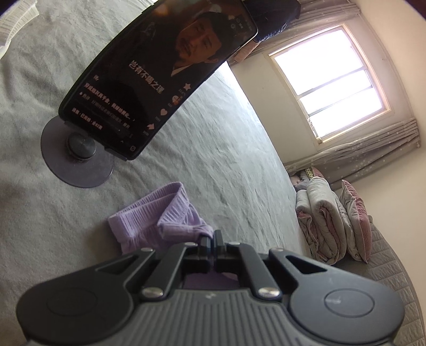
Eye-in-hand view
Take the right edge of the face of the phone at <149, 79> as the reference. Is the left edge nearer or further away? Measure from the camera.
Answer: Nearer
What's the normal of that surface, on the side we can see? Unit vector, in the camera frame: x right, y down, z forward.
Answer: [0.55, 0.51, -0.66]
